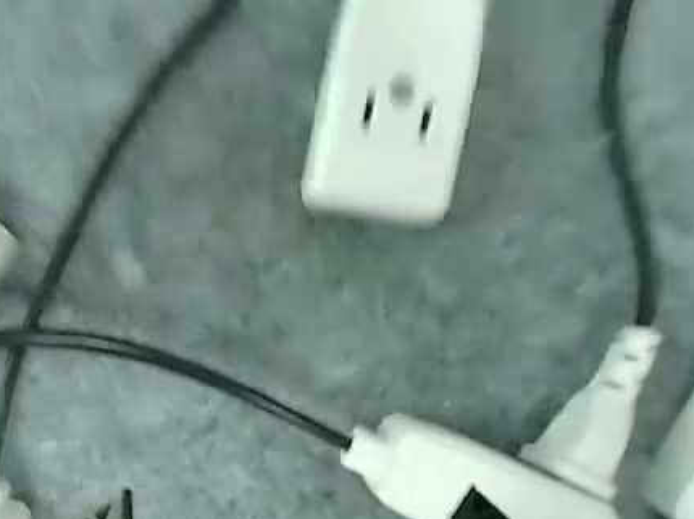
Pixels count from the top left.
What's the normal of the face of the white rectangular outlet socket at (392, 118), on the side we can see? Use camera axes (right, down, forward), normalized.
x=0.14, y=-0.01, z=-0.99
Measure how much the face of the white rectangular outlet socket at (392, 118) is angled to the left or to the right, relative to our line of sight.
Right by 11 degrees
